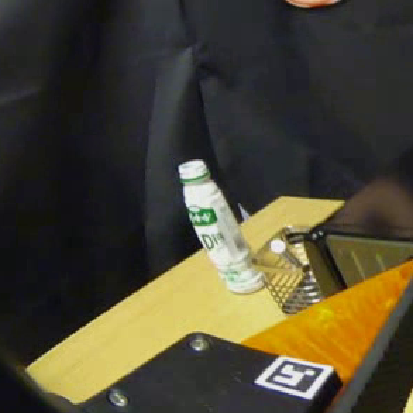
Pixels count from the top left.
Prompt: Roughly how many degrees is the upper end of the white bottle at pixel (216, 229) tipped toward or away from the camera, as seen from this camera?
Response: 18 deg toward

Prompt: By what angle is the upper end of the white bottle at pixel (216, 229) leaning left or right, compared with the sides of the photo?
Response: 25 deg left

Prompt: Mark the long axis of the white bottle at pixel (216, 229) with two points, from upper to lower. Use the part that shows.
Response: (188, 161) and (250, 294)

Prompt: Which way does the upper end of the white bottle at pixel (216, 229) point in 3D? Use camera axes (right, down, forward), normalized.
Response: x=-0.33, y=-0.91, z=-0.25

